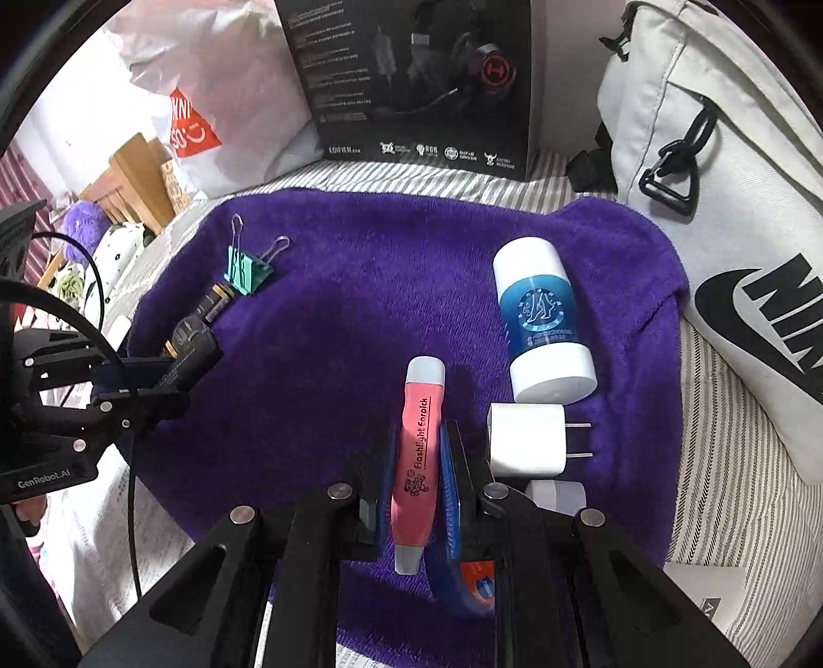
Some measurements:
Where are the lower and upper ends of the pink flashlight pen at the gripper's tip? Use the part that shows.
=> (405, 575) and (427, 356)
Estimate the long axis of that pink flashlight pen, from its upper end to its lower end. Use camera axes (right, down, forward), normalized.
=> [-0.11, 0.84, -0.53]
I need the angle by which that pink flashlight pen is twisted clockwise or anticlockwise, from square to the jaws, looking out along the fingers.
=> clockwise by 7°
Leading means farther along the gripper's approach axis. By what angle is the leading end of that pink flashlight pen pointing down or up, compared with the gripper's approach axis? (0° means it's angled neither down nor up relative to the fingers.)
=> up by 46°
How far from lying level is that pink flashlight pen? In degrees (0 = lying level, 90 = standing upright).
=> 1°
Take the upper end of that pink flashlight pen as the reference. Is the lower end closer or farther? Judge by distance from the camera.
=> closer
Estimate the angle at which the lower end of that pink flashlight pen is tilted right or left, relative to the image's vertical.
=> left by 6°
